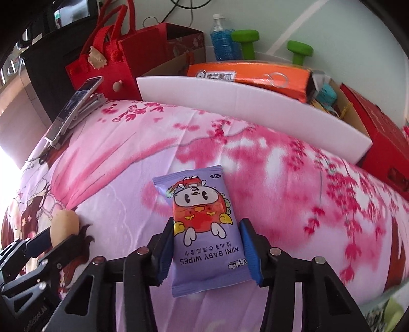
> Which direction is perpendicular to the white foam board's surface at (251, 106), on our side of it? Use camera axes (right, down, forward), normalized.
(-0.40, 0.57, -0.71)
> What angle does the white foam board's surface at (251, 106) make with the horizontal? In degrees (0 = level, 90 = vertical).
76°
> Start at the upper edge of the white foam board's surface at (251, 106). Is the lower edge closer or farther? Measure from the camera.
farther
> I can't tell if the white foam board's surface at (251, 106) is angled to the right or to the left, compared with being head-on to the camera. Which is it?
left
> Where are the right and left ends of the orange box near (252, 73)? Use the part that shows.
(315, 88) and (186, 71)
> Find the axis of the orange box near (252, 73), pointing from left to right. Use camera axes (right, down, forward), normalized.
(0.67, 0.42, -0.61)
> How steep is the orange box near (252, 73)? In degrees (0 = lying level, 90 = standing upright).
12°
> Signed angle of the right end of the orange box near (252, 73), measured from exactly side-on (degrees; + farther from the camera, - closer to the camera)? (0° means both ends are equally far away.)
-38
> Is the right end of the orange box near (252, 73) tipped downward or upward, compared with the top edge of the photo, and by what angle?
down by 8°
